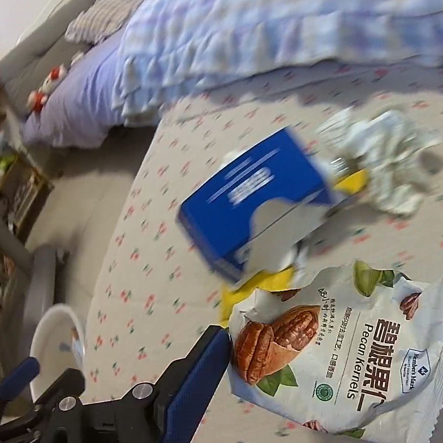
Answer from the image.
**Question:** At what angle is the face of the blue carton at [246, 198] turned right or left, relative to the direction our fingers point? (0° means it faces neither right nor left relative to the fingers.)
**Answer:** right by 10°

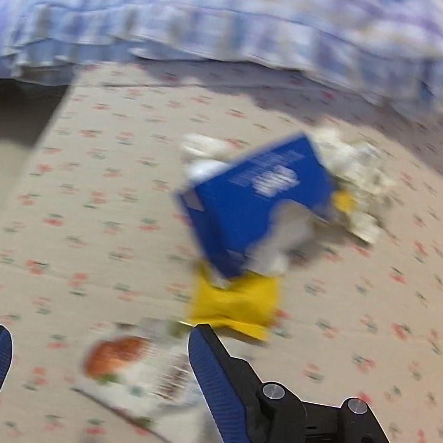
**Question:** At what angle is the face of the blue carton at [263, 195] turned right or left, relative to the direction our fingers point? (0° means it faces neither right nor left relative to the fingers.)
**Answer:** left by 1°

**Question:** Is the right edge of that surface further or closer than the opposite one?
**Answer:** further

